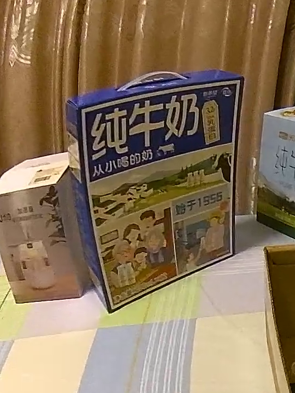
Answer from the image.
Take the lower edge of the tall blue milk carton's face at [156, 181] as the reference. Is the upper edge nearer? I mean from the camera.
Yes

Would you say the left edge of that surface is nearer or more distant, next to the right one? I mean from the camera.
Nearer

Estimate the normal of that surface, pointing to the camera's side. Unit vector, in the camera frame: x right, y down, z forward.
(0.36, 0.30, -0.88)

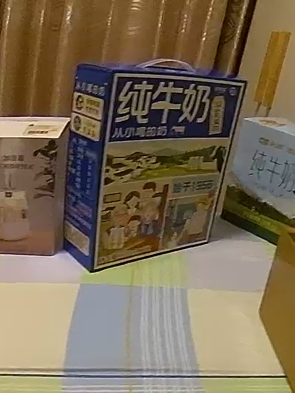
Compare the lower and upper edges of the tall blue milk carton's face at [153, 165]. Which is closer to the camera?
The upper edge

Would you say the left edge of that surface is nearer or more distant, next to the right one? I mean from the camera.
Nearer

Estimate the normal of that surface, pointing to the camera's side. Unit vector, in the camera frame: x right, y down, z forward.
(0.56, 0.35, -0.75)

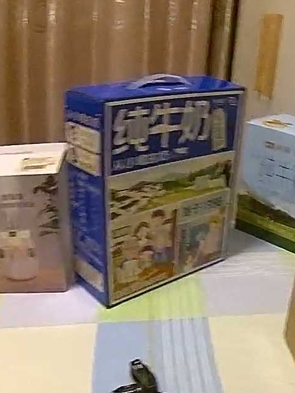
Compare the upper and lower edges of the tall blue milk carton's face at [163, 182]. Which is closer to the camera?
The upper edge

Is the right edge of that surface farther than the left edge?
Yes

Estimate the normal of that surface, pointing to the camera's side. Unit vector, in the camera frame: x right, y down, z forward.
(0.58, 0.31, -0.75)

